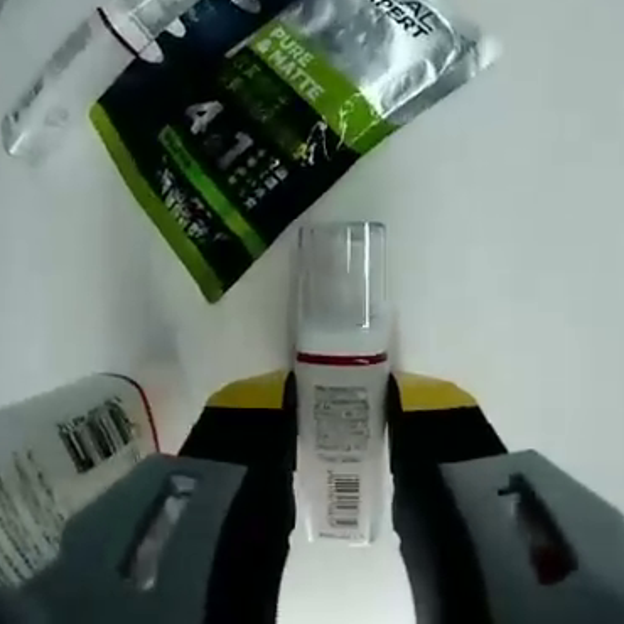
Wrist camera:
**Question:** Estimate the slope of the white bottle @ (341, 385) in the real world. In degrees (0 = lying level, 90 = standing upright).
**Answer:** 1 degree

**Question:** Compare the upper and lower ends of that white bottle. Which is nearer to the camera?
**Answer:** Upper

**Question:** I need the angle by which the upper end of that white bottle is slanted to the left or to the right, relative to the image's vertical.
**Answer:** Right by 1 degree

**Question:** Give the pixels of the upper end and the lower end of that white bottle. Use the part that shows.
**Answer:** (343, 222) and (340, 544)

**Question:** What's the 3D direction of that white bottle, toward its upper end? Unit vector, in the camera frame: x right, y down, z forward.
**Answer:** x=0.01, y=-0.99, z=-0.14

